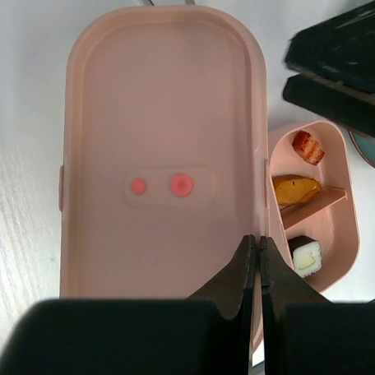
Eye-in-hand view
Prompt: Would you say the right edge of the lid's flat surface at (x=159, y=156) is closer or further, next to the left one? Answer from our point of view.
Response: closer

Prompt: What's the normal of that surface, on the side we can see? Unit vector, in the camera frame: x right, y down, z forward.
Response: x=-0.27, y=-0.06, z=-0.96

